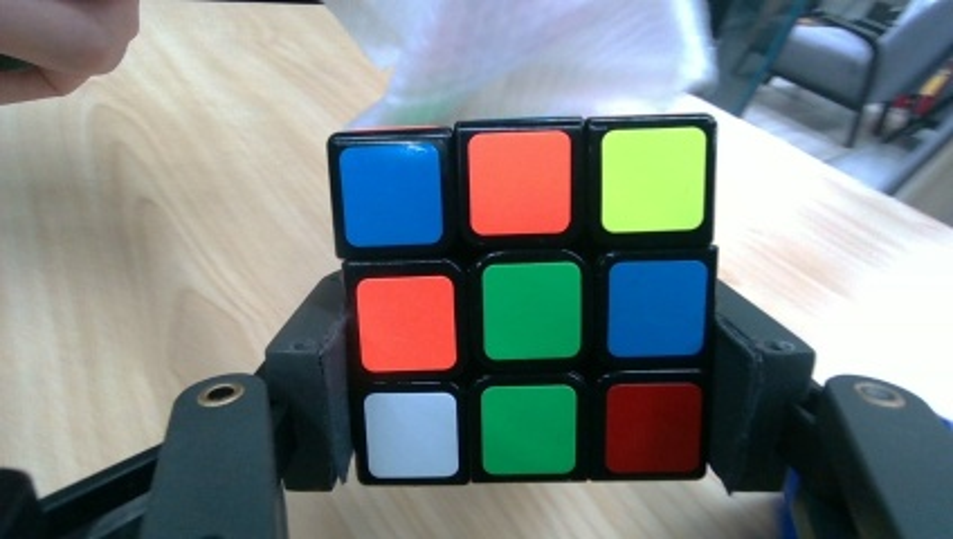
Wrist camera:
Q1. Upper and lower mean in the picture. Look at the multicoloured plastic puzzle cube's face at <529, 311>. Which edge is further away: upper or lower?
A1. Lower

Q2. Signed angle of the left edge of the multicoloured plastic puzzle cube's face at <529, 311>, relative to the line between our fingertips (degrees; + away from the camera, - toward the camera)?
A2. 2

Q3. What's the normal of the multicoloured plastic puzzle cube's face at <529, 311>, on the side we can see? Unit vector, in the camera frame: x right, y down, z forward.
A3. [-0.03, 0.17, -0.99]

